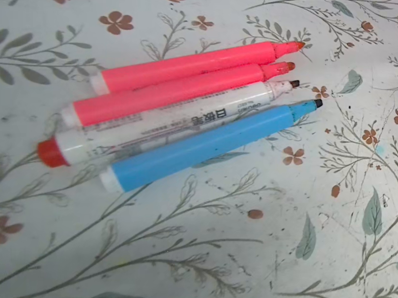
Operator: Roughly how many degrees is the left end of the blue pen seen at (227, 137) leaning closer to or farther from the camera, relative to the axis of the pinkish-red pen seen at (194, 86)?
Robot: closer to the camera by 1°
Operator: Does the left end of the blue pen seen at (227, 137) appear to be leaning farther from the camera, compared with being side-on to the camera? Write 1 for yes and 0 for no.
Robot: 0
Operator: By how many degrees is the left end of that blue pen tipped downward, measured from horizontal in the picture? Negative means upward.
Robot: 20
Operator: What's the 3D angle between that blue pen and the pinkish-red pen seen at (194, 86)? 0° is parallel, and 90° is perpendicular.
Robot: 2°
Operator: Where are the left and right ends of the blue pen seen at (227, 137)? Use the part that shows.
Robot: (102, 184) and (322, 102)
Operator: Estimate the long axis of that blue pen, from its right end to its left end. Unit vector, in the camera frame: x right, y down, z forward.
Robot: x=-0.92, y=0.38, z=-0.12
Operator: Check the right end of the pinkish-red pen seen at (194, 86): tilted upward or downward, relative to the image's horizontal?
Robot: upward
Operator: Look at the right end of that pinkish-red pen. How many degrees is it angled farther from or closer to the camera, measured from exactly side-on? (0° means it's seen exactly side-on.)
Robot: farther from the camera by 9°
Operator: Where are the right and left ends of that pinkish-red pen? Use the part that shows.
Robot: (293, 64) and (61, 118)
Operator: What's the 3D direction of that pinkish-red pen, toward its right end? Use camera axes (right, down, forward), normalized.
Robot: x=0.93, y=-0.35, z=0.10
